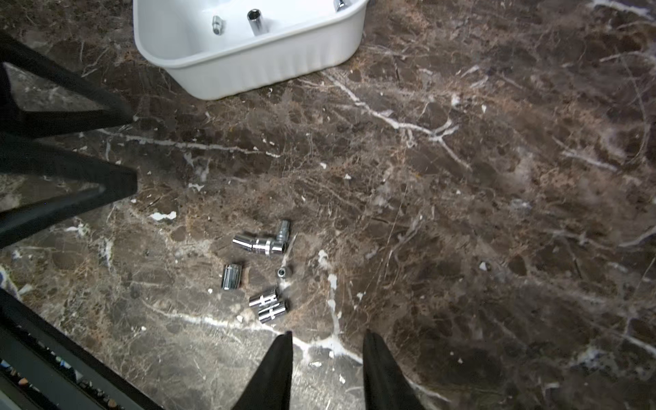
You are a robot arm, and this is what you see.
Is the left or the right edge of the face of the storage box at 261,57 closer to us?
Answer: Left.
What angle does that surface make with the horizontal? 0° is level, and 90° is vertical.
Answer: 79 deg.
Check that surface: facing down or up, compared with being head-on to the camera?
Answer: Down.
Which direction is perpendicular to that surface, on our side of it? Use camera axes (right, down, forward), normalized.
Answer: (0.27, 0.96, -0.10)
